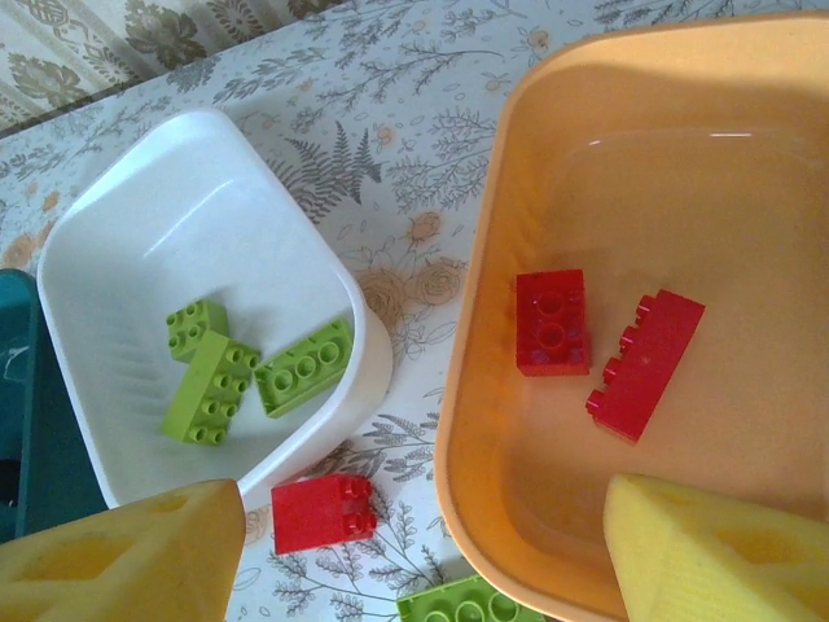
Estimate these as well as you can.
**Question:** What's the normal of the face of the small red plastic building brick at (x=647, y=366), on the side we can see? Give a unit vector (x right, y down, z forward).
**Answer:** [-0.37, -0.30, -0.88]

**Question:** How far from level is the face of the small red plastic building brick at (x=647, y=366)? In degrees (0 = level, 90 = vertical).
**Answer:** 2 degrees

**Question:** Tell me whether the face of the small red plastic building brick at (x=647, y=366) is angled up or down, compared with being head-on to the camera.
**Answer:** Up

